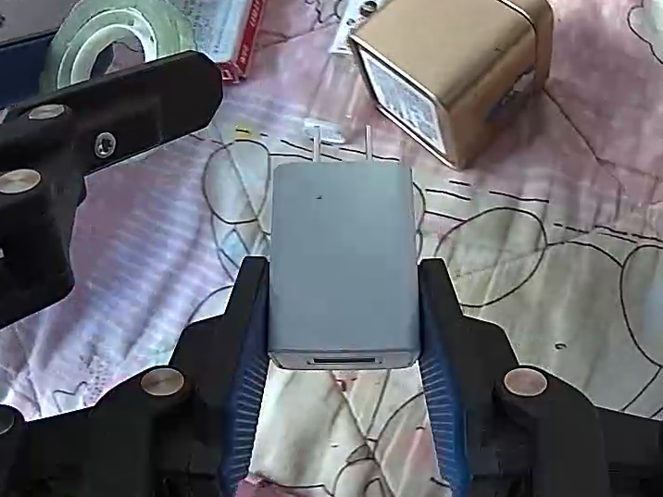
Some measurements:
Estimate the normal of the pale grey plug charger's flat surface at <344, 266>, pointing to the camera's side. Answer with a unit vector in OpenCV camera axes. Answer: [-0.05, -0.28, -0.96]
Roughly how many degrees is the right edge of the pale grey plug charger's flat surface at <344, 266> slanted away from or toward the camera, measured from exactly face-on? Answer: 2° toward the camera.
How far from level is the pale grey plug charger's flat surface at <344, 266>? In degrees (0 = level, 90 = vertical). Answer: 12°.
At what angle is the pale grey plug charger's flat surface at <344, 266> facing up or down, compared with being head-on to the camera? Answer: 14° up.
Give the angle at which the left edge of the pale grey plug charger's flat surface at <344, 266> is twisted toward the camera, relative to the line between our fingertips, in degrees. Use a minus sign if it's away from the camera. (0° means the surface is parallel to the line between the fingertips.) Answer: -2
